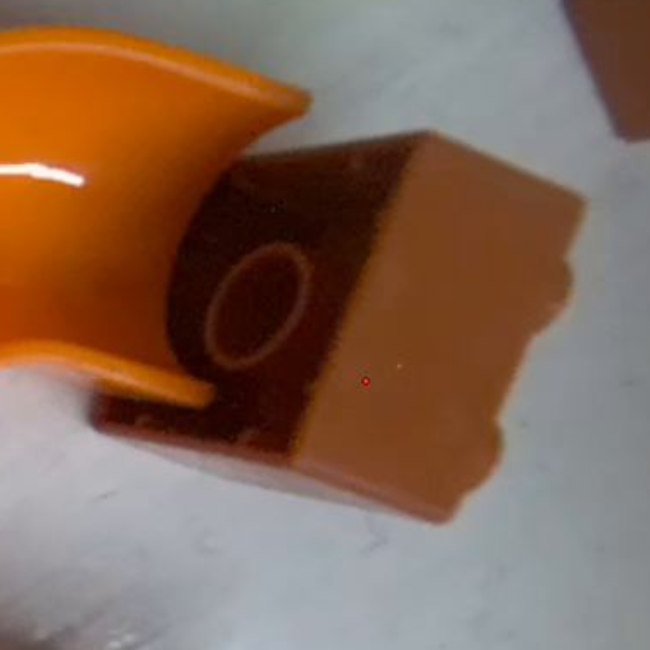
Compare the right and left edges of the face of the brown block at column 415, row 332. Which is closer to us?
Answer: The left edge
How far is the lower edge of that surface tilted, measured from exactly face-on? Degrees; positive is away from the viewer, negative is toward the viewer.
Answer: 5
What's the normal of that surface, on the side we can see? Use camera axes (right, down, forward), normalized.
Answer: (0.62, 0.06, -0.78)
